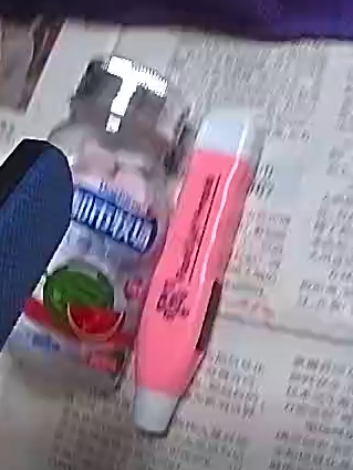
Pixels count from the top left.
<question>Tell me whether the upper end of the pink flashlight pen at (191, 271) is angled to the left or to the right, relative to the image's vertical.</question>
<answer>right</answer>
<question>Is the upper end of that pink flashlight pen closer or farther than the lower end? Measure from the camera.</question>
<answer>farther</answer>
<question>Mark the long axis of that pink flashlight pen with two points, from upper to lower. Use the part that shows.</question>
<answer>(236, 107) and (151, 434)</answer>
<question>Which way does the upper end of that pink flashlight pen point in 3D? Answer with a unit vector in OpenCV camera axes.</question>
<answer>(0.28, -0.94, 0.18)</answer>
